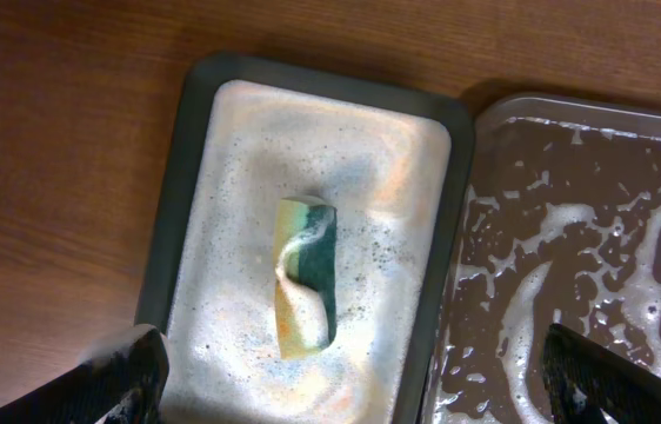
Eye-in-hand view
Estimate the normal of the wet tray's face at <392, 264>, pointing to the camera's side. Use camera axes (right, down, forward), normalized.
x=-0.08, y=0.00, z=-1.00
